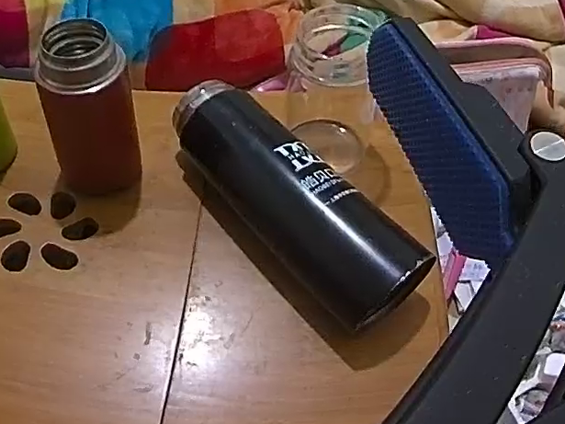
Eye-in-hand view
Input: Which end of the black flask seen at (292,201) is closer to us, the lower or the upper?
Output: The lower end
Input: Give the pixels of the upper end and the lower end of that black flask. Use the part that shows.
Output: (189,90) and (396,305)
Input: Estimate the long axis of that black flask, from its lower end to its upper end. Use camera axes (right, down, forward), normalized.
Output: [-0.60, -0.69, 0.40]
